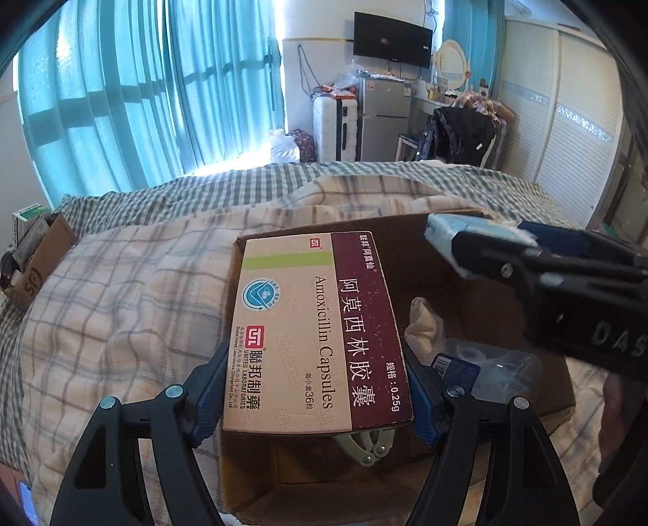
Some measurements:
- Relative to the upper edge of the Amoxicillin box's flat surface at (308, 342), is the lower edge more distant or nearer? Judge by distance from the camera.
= Nearer
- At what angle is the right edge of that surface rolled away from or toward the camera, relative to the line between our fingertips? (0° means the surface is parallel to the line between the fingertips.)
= Toward the camera by 3 degrees
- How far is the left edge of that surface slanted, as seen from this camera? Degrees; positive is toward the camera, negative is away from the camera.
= -4
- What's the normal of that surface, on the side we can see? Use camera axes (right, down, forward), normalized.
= (-0.02, -0.67, -0.74)
